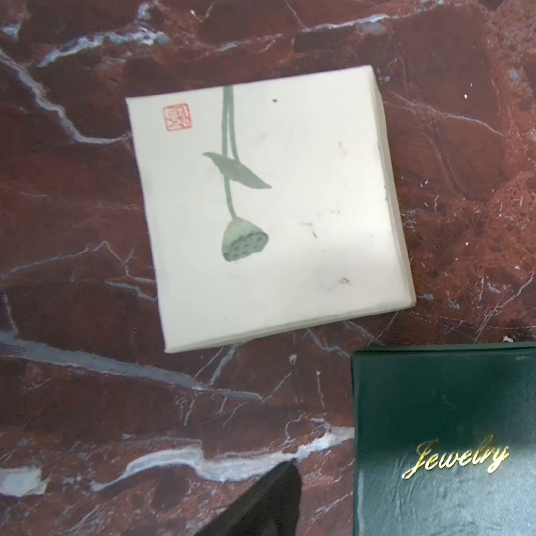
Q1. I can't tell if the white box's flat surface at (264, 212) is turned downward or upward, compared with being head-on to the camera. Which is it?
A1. Up.

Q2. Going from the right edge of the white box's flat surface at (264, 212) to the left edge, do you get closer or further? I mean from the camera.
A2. Further.

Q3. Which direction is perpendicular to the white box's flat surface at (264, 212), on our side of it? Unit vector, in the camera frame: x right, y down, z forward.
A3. x=-0.44, y=-0.11, z=-0.89

